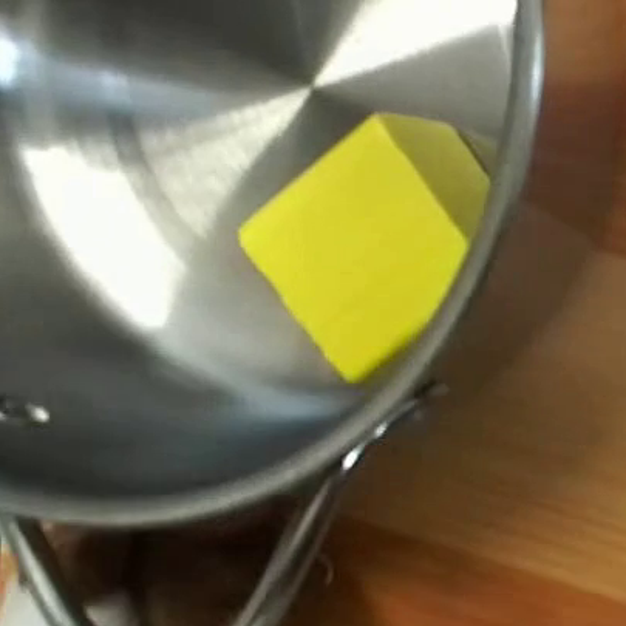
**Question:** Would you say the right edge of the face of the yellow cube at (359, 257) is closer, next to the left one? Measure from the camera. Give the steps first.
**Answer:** Normal (right, down, forward): [-0.53, -0.12, -0.84]
Result: yes

